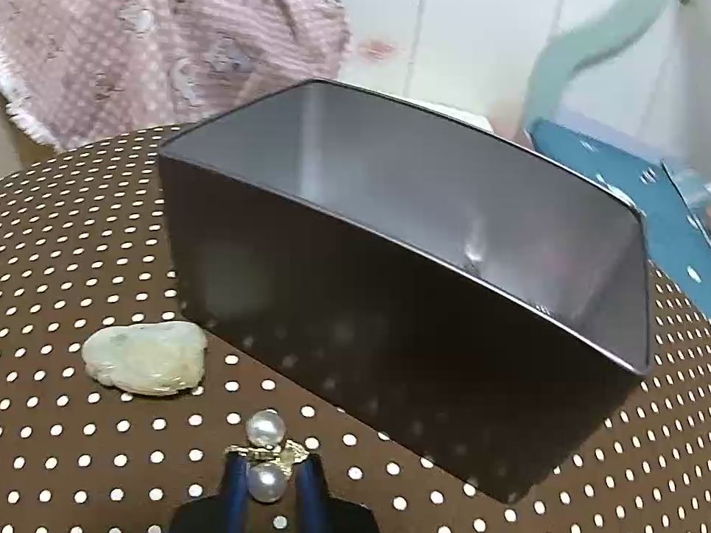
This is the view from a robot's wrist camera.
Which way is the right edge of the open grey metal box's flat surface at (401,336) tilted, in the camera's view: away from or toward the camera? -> Toward
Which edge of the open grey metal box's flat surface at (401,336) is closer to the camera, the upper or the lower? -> Upper
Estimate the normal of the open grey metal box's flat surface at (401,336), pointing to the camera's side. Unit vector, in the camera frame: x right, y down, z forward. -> (-0.47, 0.50, -0.72)
